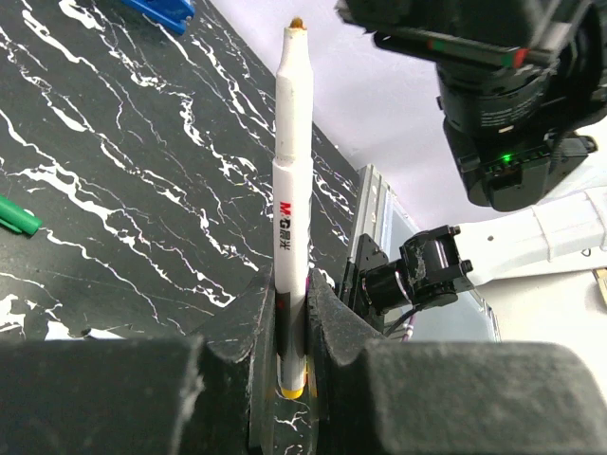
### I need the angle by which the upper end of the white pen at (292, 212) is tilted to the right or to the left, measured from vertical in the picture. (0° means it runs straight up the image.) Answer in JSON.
{"direction": "right", "degrees": 1}

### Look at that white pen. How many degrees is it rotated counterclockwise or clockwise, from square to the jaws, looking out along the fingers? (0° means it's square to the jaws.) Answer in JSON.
{"direction": "CW", "degrees": 1}

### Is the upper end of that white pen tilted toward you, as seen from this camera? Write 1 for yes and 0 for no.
1

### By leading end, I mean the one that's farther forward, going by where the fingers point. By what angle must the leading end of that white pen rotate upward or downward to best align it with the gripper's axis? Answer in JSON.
{"turn": "down", "degrees": 70}

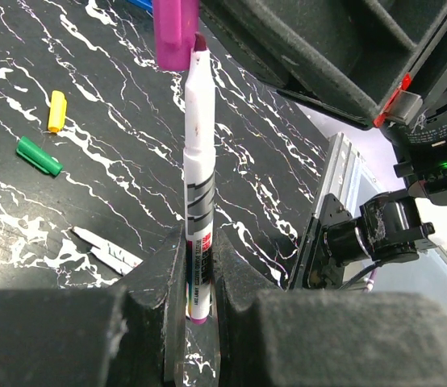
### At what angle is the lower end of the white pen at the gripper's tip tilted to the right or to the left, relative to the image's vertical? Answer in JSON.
{"direction": "none", "degrees": 0}

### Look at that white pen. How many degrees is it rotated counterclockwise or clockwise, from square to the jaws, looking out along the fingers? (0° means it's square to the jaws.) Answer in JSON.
{"direction": "CW", "degrees": 1}

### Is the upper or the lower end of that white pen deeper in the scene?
lower

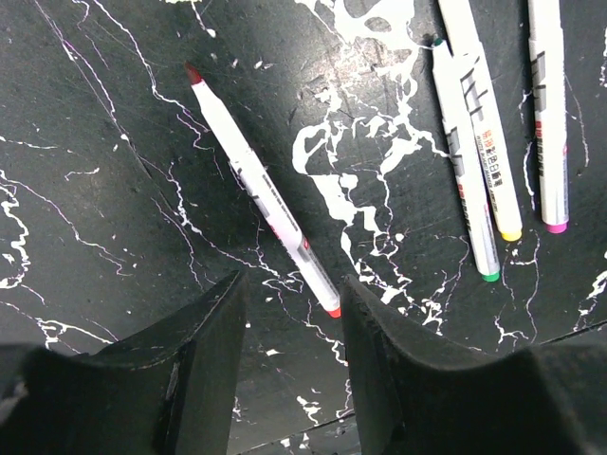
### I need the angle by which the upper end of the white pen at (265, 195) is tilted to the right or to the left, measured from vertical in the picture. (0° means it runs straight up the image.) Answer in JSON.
{"direction": "left", "degrees": 32}

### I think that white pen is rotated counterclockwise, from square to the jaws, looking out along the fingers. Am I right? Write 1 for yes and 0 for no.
1

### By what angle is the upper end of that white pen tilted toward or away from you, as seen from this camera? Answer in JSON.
{"direction": "toward", "degrees": 32}

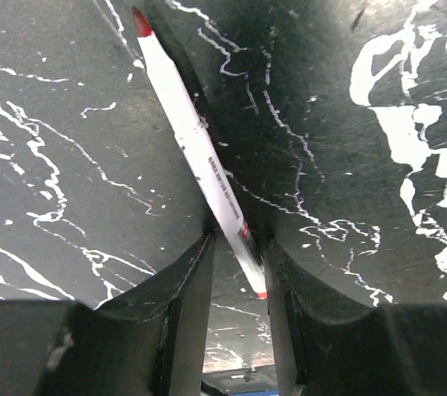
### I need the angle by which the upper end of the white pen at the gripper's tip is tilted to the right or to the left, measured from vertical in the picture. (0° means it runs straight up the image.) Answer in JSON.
{"direction": "left", "degrees": 25}

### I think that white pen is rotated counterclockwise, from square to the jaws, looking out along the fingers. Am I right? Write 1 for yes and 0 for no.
1

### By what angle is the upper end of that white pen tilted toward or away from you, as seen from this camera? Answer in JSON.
{"direction": "toward", "degrees": 39}

